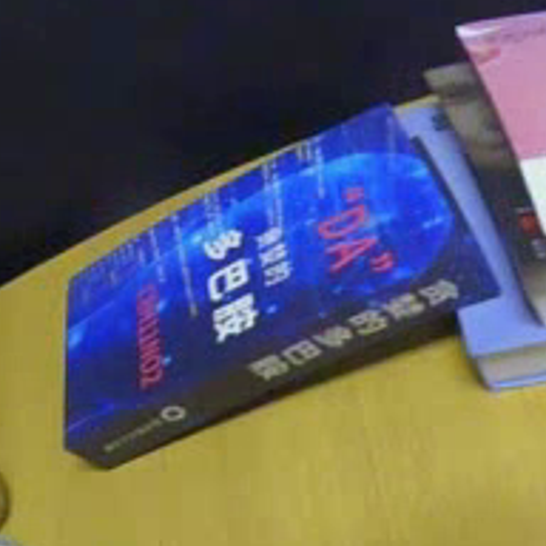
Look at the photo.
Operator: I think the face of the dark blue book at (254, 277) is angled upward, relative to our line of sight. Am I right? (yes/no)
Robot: Yes
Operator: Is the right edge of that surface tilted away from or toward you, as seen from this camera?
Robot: Toward
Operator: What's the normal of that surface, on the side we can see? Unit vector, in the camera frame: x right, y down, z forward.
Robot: x=-0.58, y=-0.59, z=-0.57
